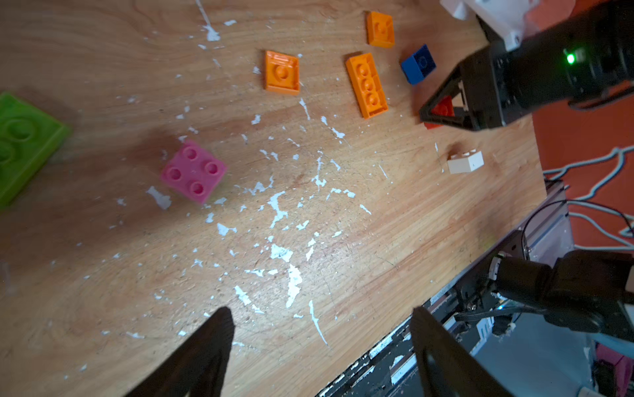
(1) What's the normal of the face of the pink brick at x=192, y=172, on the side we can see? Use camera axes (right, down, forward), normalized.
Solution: [0.38, 0.02, -0.93]
